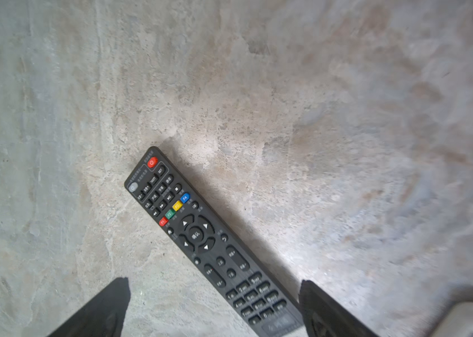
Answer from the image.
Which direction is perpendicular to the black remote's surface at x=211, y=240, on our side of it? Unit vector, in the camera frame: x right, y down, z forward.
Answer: [-0.13, 0.11, -0.99]
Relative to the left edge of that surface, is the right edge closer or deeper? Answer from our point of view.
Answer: Closer
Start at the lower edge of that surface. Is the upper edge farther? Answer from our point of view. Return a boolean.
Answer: False
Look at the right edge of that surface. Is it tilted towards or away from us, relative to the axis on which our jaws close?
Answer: Towards us
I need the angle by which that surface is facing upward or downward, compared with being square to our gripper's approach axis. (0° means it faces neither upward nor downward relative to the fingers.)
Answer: 17 degrees upward
